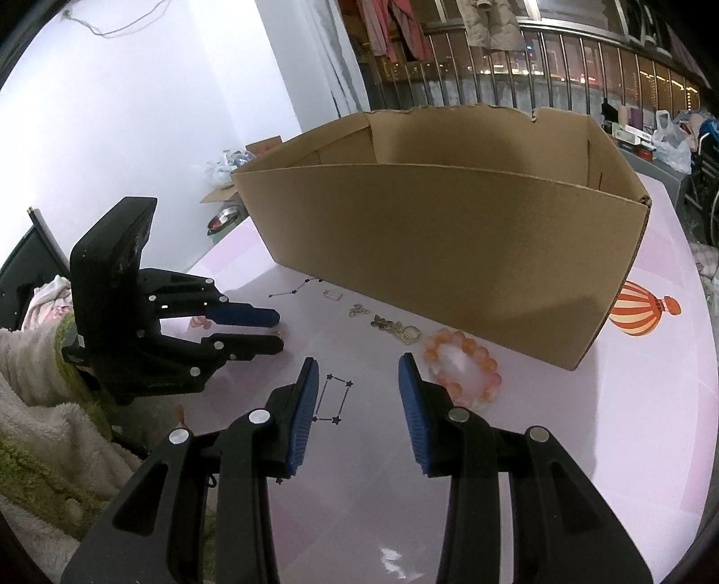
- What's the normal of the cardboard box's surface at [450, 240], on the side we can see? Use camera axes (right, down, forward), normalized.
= x=-0.58, y=0.68, z=-0.44
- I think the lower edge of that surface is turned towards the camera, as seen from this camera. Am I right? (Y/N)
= N
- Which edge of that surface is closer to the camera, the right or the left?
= Right
